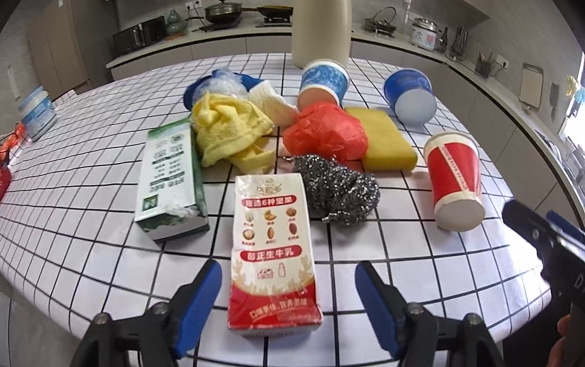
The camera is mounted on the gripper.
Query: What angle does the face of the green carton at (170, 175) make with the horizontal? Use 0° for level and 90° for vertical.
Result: 2 degrees
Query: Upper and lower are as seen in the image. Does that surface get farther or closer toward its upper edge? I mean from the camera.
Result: farther
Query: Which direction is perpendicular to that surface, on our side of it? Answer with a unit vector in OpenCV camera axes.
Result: (0.01, -0.66, -0.75)
